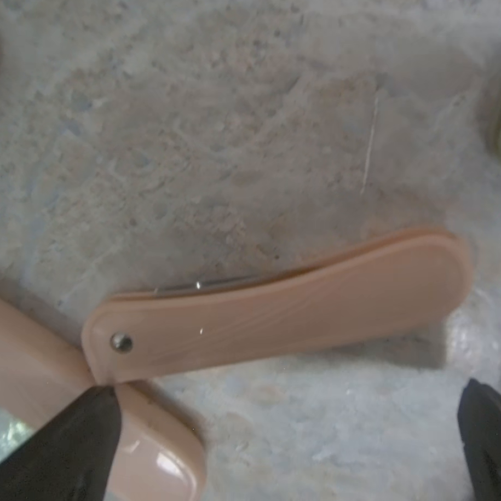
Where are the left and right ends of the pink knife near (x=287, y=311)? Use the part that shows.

(x=82, y=356) and (x=476, y=269)

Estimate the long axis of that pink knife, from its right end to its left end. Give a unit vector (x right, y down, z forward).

[-0.96, 0.20, 0.22]

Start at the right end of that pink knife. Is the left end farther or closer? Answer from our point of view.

Farther.

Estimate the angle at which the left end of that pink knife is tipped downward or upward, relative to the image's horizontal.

Downward by 12 degrees.

